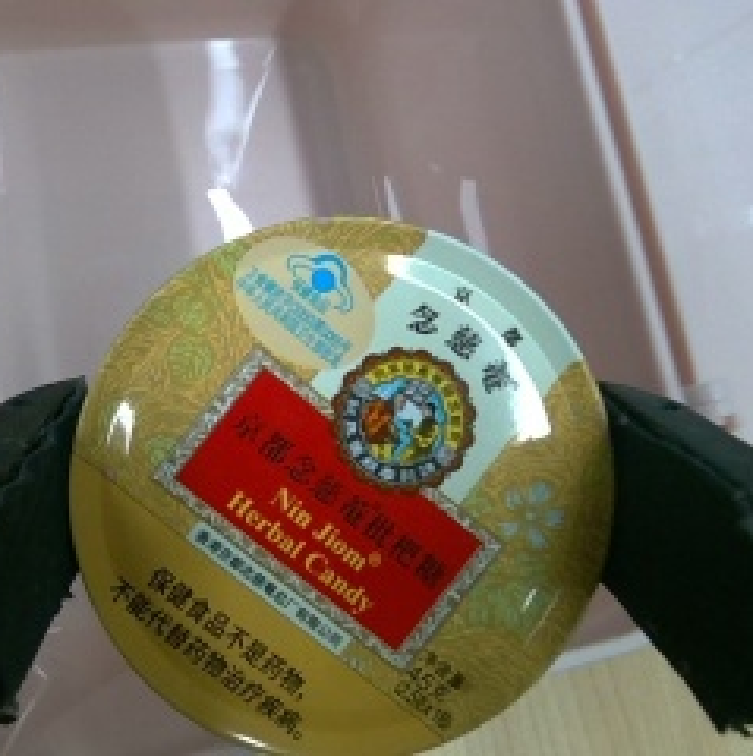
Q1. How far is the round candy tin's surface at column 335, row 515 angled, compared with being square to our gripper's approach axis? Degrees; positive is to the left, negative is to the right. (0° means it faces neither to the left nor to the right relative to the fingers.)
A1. -1

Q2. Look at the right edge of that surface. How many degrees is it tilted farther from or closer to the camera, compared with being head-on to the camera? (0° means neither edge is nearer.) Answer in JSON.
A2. {"direction": "farther", "degrees": 7}

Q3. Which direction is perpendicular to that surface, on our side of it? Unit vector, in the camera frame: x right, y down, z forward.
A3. [0.17, 0.03, -0.98]

